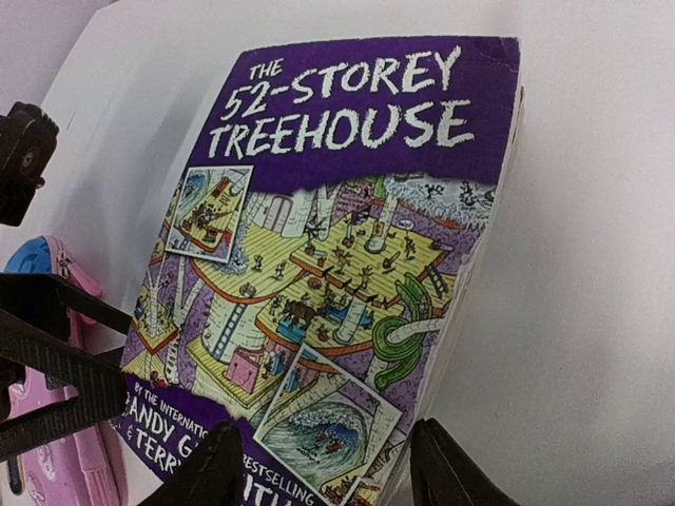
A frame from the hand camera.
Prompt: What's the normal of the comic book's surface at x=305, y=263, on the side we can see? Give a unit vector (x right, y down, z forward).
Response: [-0.43, -0.23, -0.87]

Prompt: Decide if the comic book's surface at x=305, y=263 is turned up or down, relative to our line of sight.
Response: Up.

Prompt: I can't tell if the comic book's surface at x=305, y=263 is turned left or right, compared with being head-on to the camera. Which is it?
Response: Left.

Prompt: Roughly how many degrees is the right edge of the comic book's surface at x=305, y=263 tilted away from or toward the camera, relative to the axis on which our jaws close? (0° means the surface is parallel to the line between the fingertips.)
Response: Toward the camera by 26°.

